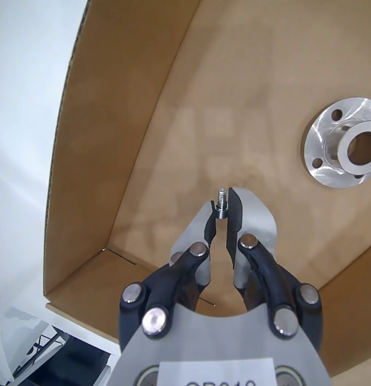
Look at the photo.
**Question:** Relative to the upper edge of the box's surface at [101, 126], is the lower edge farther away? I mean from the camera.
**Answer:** Yep.

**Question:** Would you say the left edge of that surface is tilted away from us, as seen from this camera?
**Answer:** Nope.

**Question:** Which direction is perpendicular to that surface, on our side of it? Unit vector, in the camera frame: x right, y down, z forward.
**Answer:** (0.83, 0.54, -0.15)

